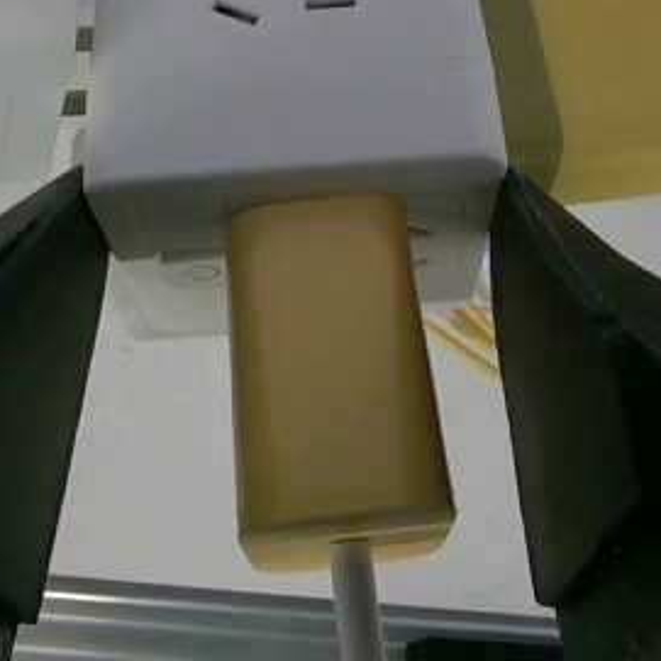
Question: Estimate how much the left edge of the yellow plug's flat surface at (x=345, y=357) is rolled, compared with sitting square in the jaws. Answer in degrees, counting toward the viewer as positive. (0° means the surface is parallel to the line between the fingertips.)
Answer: 0

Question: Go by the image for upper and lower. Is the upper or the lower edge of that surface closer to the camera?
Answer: Lower

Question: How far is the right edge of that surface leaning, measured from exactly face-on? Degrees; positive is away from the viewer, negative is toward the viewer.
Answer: 0

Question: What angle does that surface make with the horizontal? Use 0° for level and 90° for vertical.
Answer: 62 degrees

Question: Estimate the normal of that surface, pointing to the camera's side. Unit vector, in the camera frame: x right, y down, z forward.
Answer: [-0.02, -0.21, -0.98]

